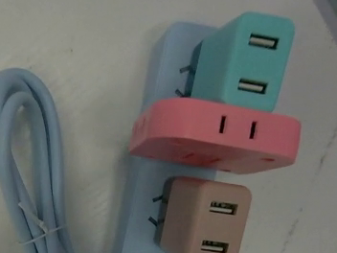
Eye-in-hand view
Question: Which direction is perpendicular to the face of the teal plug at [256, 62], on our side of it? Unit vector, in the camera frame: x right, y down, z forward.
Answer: (0.26, -0.09, -0.96)

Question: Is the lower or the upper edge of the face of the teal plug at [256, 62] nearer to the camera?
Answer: the lower edge

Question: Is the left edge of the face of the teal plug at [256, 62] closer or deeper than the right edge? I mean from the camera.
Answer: closer

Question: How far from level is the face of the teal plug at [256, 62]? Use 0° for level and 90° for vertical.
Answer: 4 deg

